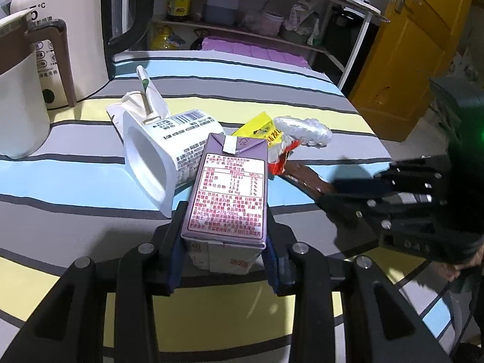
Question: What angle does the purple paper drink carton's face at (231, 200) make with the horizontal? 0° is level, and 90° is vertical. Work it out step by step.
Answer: Normal (right, down, forward): (0.14, -0.58, -0.80)
Up: (0.22, -0.57, -0.79)
Result: 5 degrees

